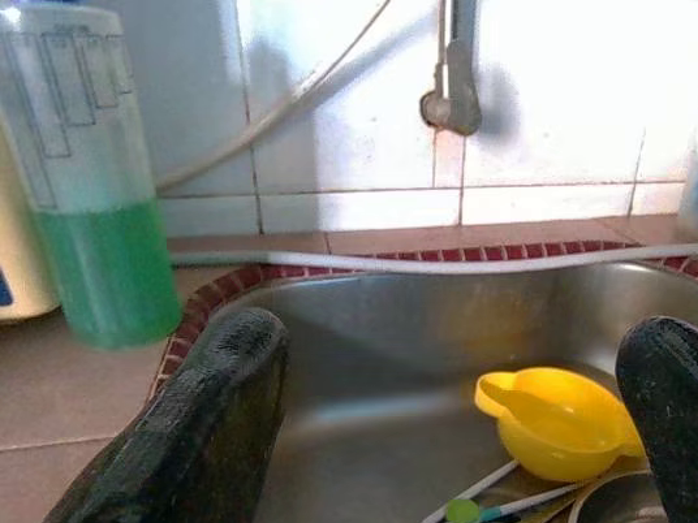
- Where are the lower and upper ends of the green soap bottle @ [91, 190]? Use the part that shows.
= [129, 347] and [43, 0]
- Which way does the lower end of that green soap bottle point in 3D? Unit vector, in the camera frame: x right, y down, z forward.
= x=0.01, y=0.93, z=0.38
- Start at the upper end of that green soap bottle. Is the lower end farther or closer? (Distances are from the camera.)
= farther
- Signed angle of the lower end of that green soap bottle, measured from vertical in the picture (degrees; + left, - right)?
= -14
